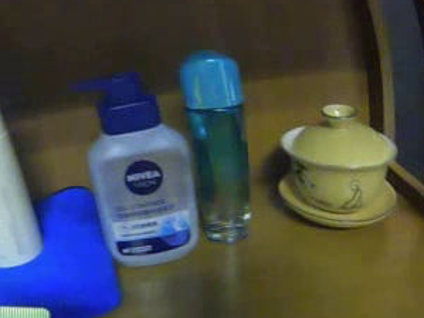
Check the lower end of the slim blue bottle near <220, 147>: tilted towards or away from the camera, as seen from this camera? Away from the camera
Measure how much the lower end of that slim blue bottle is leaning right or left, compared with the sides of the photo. Right by 6 deg
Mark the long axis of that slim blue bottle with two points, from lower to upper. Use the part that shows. <225, 244> and <205, 51>
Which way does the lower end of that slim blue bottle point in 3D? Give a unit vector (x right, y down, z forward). (0.06, 0.92, 0.39)
